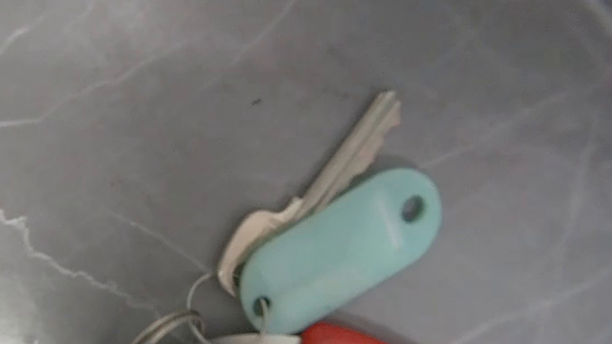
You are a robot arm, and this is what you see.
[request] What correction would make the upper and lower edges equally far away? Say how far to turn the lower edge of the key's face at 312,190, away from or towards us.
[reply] turn it 8 degrees towards us
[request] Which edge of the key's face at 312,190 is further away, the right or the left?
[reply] the right edge
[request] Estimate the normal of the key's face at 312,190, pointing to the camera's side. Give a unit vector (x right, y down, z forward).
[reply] x=0.44, y=0.08, z=-0.90
